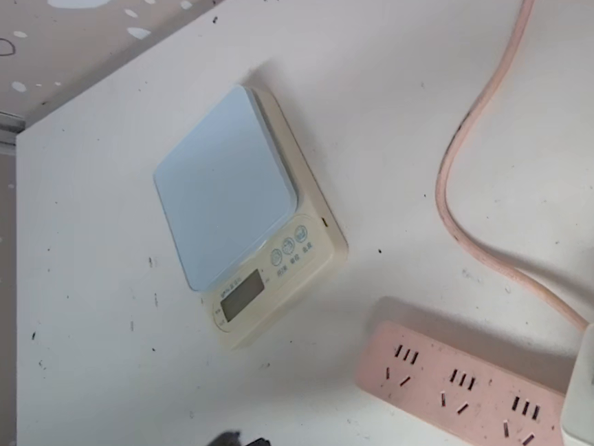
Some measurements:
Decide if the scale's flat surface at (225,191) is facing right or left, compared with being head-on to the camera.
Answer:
left
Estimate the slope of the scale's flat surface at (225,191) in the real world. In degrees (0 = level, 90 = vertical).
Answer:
1°
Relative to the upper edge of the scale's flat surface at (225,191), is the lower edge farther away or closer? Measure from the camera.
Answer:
closer
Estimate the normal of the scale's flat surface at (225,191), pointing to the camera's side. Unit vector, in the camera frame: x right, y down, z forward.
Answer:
x=-0.68, y=-0.08, z=-0.73
